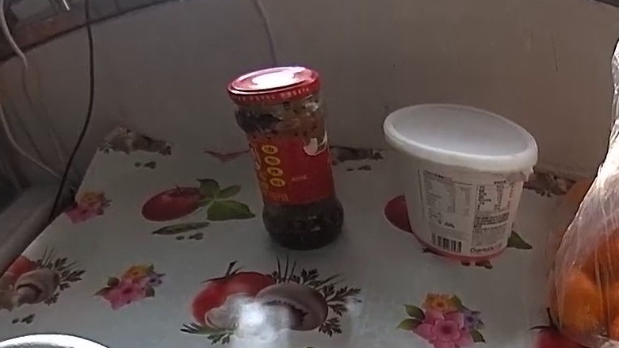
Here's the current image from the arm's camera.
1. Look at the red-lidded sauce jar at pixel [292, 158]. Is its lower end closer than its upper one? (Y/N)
N
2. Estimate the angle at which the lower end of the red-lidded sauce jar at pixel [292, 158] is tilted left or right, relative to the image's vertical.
10° right
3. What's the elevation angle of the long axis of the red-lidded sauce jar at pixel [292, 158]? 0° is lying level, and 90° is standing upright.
88°
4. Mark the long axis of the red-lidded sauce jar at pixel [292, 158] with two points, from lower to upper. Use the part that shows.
[306, 249] and [273, 67]
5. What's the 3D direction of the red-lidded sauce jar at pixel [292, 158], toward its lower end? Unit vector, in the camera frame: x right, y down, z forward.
x=0.10, y=0.89, z=0.45
